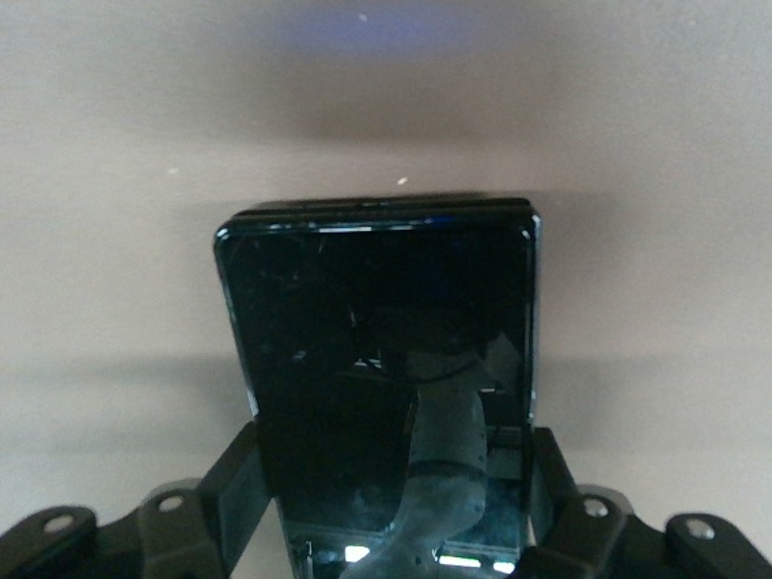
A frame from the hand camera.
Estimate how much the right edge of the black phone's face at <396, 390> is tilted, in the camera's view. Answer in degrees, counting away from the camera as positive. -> -7
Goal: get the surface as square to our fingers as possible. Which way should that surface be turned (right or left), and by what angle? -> Turn it right by 3°.
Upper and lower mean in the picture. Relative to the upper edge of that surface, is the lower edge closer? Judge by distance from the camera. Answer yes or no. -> No.
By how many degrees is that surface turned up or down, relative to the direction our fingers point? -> Down by 14°.
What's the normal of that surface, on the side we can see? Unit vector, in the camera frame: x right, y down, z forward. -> [-0.13, 0.42, -0.90]
